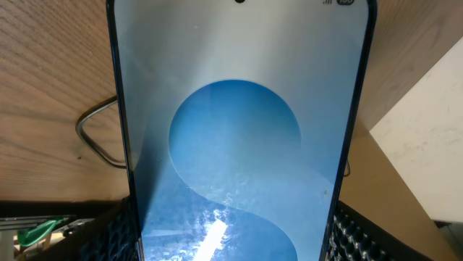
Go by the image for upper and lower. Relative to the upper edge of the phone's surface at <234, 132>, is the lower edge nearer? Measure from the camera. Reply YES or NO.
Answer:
NO
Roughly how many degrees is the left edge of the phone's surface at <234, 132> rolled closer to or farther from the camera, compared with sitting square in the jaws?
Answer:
Farther by 3 deg
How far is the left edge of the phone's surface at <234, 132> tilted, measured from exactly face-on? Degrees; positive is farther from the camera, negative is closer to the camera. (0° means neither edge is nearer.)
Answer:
3
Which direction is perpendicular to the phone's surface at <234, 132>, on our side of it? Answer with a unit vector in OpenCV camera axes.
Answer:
x=-0.06, y=0.33, z=-0.94
